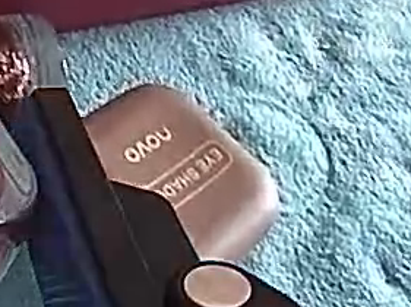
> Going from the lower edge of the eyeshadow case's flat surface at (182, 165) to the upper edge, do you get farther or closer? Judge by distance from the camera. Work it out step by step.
Normal (right, down, forward): [0.43, -0.58, -0.69]
Result: Farther
